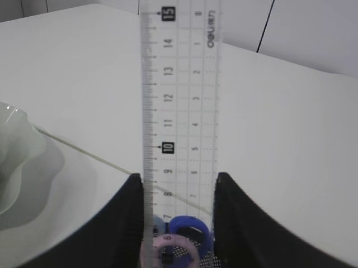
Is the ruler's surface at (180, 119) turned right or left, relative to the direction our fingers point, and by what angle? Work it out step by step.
Normal (right, down, forward): [-0.02, 0.23, -0.97]
Fingers: [-0.02, -0.45, 0.89]
Result: Left by 3°.
